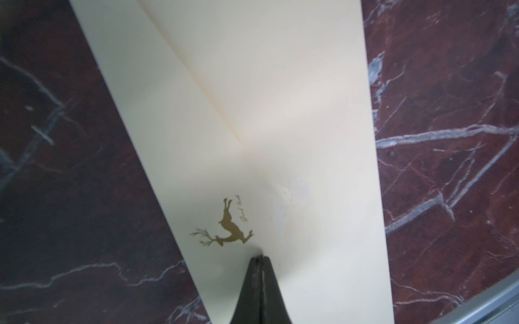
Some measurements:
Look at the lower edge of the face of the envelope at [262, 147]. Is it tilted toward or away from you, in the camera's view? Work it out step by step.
Normal (right, down, forward): (0.14, 0.22, -0.96)
Result: Away from me.

